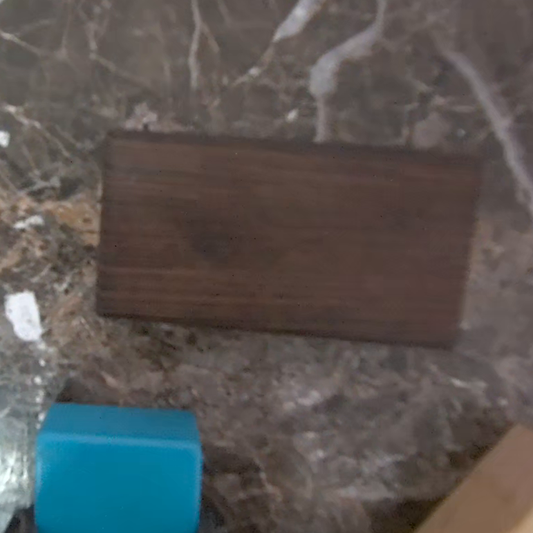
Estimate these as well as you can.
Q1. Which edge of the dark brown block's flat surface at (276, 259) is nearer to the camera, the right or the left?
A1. The left edge.

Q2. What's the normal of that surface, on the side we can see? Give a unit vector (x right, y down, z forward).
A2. (0.24, 0.13, -0.96)

